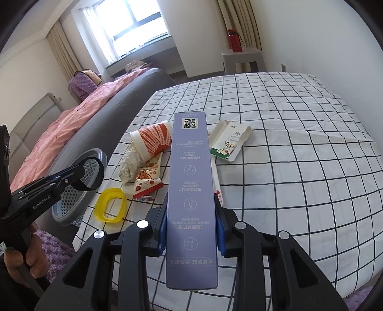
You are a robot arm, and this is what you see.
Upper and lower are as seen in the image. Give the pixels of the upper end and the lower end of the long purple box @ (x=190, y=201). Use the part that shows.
(x=189, y=111) and (x=192, y=289)
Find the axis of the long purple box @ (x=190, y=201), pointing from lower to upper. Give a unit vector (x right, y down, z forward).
x=-0.02, y=-0.83, z=0.56
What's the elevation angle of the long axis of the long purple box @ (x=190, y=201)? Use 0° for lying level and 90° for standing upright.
9 degrees
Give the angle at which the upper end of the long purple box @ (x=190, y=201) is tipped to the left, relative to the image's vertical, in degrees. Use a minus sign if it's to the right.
1
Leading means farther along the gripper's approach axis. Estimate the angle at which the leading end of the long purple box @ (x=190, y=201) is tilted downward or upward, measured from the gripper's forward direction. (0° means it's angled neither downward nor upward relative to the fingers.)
Up by 43 degrees
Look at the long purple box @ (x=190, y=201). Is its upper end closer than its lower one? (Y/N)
N
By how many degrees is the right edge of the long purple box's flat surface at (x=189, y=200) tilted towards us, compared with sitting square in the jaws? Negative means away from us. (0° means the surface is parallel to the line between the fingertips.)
2
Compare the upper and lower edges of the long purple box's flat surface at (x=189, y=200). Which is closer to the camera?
Lower
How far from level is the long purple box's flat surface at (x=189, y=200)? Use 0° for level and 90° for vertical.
17 degrees
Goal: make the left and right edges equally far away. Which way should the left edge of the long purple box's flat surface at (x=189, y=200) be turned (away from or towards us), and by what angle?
Turn it towards us by 3 degrees
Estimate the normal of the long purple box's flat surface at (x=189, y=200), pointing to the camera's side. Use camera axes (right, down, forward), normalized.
x=-0.04, y=-0.56, z=-0.83
